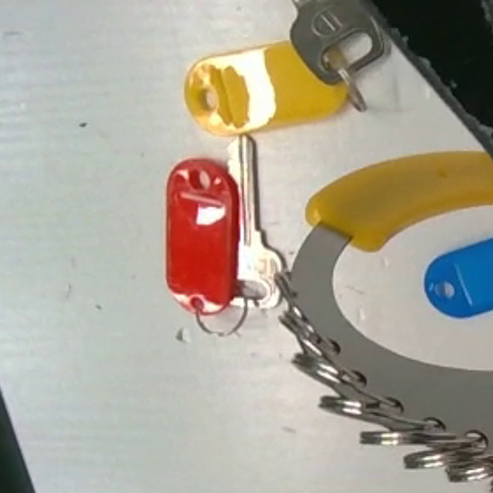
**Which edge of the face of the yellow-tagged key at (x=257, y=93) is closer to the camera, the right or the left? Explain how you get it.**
Normal (right, down, forward): x=-0.45, y=0.15, z=-0.88
Result: right

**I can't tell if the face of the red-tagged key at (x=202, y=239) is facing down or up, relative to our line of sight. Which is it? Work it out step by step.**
Normal (right, down, forward): x=-0.44, y=0.14, z=-0.89
Result: down

